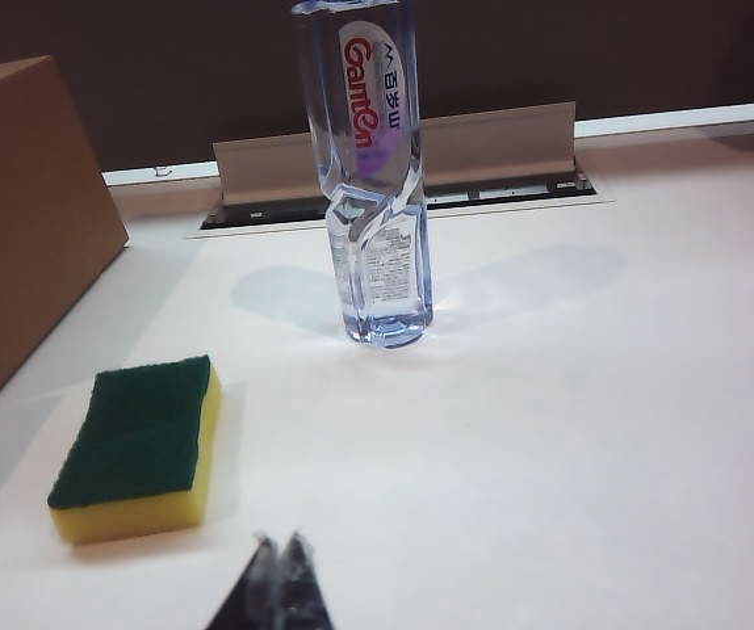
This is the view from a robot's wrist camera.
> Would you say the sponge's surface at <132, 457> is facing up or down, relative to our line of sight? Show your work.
Normal (right, down, forward): [-0.08, -0.82, -0.56]
Result: Up.
